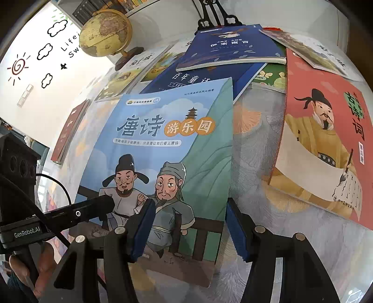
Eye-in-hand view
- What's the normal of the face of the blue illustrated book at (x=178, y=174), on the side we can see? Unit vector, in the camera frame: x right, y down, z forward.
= (-0.33, -0.37, -0.87)
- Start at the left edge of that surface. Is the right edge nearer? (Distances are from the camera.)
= Yes
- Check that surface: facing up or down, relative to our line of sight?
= Up
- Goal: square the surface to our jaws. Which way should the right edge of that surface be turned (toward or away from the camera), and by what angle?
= Turn it away from the camera by 19 degrees
